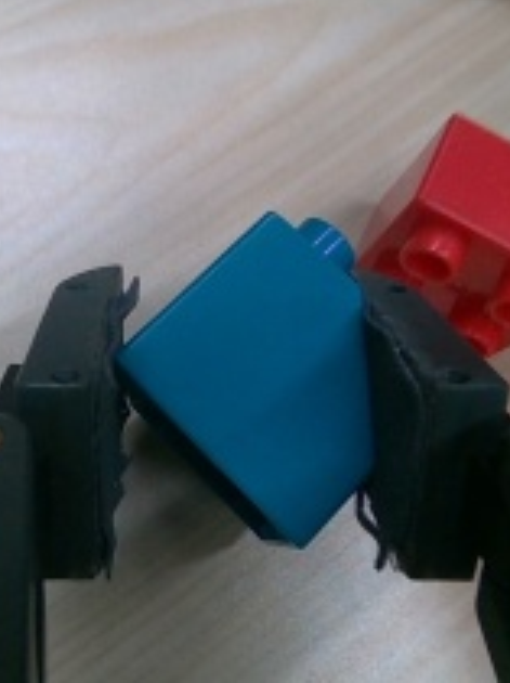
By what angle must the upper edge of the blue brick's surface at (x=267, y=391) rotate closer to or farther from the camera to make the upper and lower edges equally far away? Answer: turn it 9° closer to the camera
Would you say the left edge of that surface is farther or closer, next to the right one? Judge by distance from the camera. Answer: closer
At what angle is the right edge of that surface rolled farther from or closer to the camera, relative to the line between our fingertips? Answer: 4° farther
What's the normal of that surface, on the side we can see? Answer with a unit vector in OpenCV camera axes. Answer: [0.18, -0.21, -0.96]
